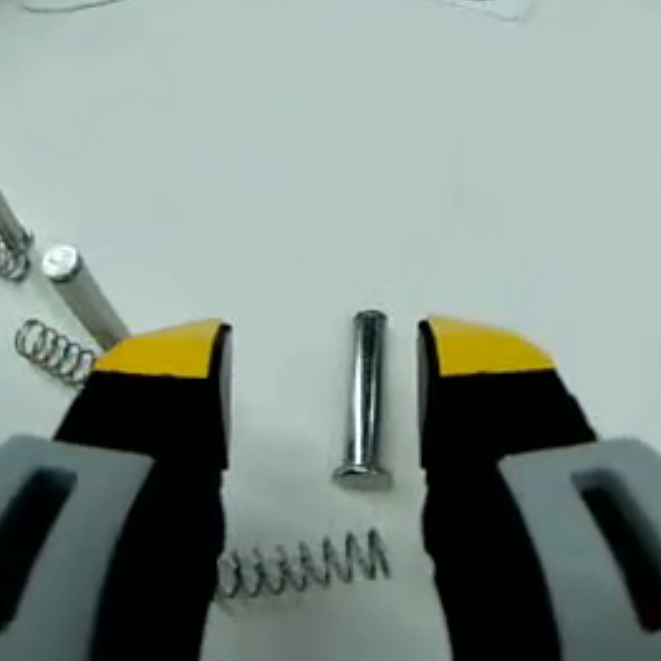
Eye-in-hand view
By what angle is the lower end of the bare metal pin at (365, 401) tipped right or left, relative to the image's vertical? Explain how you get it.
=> Ends: lower (360, 490); upper (370, 311)
Result: left by 3 deg
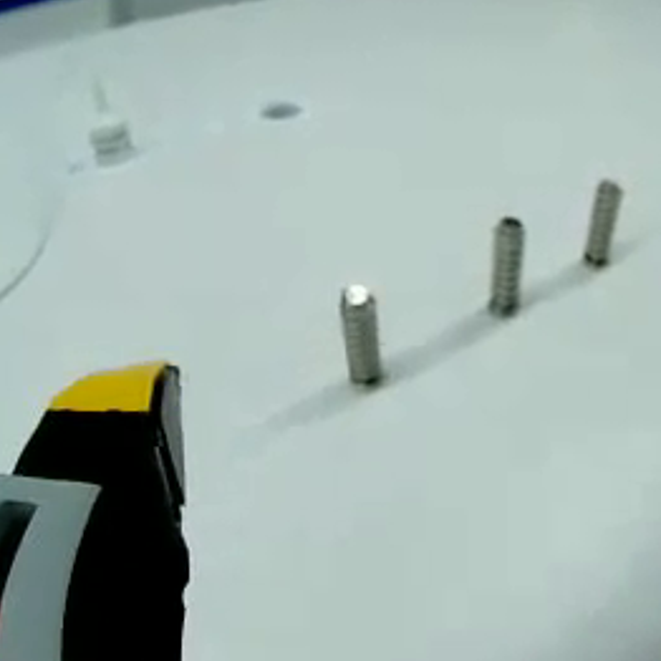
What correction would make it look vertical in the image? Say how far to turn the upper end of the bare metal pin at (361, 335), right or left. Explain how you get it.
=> Ends: upper (355, 285); lower (368, 385)
Result: turn it right by 7 deg
